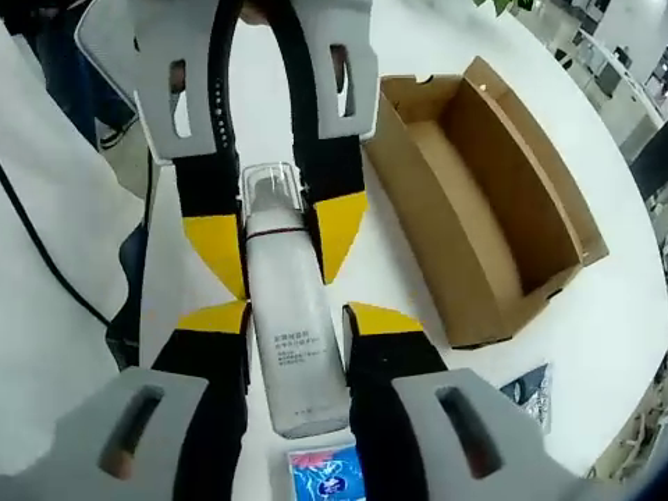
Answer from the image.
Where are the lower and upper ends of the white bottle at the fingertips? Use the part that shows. [314, 435] and [264, 164]
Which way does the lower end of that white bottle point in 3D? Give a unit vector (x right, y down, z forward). [0.25, 0.86, -0.44]
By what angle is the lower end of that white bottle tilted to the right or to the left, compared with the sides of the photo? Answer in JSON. {"direction": "right", "degrees": 10}
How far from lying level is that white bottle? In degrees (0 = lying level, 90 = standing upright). 10 degrees
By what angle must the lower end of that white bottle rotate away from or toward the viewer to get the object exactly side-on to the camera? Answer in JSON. {"turn": "away", "degrees": 23}
